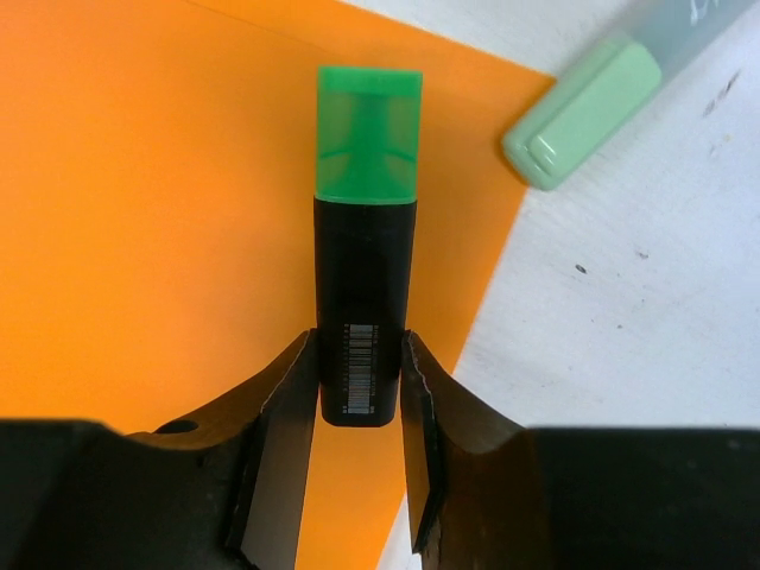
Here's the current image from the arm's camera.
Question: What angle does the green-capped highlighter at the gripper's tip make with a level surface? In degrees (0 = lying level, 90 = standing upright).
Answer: 8 degrees

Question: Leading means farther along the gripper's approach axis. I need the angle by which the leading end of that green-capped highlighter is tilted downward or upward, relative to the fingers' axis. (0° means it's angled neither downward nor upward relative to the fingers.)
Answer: up by 64 degrees

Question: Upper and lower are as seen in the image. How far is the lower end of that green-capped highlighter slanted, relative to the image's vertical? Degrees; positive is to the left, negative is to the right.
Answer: 3

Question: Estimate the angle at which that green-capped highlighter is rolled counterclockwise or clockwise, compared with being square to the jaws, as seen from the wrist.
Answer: CW by 4 degrees

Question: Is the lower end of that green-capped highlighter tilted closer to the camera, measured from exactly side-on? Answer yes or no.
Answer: no

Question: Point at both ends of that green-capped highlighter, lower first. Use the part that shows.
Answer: x=354, y=425 and x=372, y=68

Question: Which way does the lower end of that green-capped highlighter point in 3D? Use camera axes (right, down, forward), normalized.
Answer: [-0.06, 0.91, 0.41]

